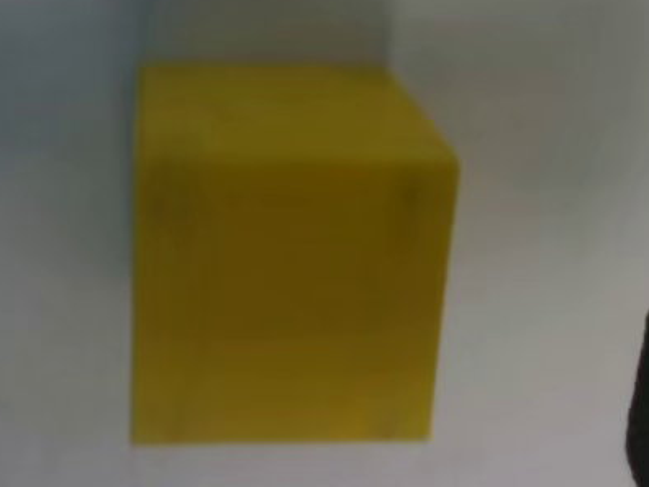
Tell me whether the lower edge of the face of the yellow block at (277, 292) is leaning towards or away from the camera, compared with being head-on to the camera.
away
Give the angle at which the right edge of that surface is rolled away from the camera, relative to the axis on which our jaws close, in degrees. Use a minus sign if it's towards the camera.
3
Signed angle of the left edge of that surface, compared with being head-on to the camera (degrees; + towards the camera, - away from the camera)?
7
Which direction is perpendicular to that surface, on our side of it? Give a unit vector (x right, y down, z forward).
x=0.15, y=0.41, z=-0.90
